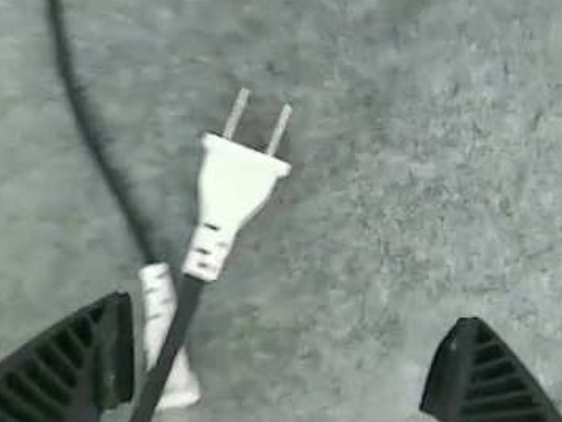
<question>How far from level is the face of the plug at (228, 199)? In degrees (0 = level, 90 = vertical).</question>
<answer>4 deg</answer>
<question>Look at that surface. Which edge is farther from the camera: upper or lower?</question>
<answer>lower</answer>
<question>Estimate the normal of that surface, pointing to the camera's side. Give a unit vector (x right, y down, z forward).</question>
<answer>(0.19, 0.17, -0.97)</answer>
